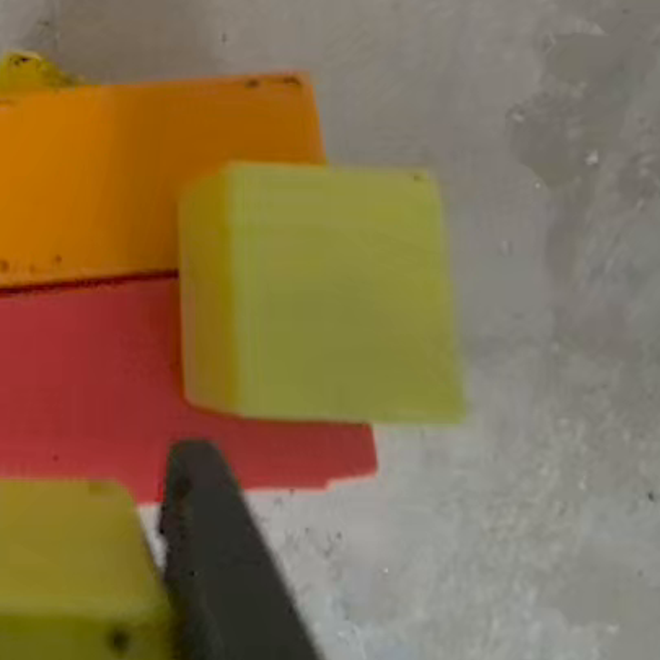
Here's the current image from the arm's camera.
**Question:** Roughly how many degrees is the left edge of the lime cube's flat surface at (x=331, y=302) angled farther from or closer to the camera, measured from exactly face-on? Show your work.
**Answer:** Normal (right, down, forward): (0.35, -0.02, -0.94)
Result: 20 degrees closer to the camera

